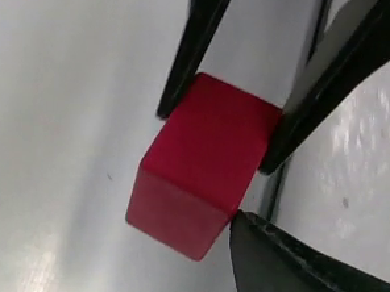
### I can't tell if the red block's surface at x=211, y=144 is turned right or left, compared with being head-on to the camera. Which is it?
right

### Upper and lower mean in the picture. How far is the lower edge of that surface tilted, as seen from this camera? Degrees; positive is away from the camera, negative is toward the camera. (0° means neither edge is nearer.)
-33

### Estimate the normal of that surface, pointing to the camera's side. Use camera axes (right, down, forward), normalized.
[0.21, -0.53, -0.82]

